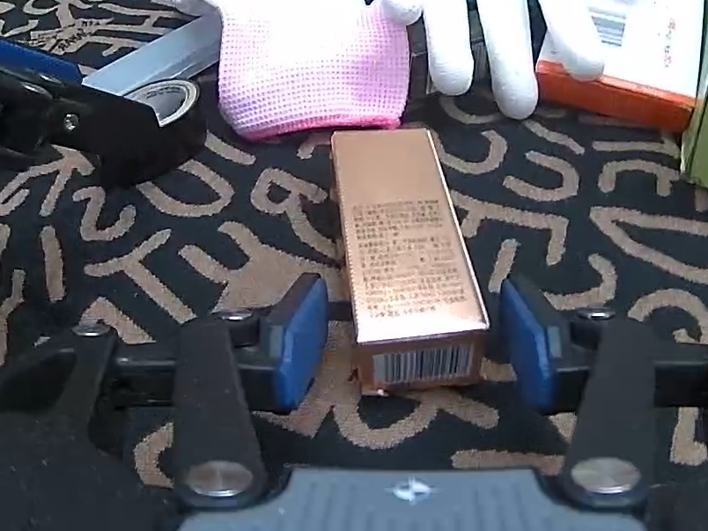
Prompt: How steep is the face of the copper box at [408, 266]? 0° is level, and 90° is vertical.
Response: 4 degrees.

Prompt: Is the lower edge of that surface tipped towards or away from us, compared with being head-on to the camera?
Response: Towards us.

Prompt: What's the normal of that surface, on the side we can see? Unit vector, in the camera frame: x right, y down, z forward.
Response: x=-0.08, y=-0.63, z=-0.77

